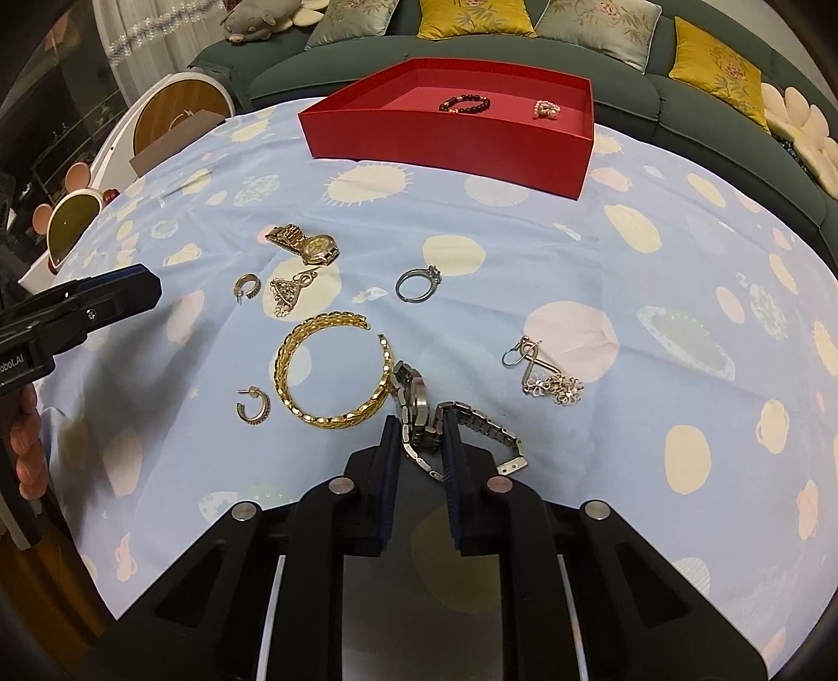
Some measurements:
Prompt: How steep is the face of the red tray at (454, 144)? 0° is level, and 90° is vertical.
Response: 89°.

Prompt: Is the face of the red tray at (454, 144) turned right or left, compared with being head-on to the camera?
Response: Left.

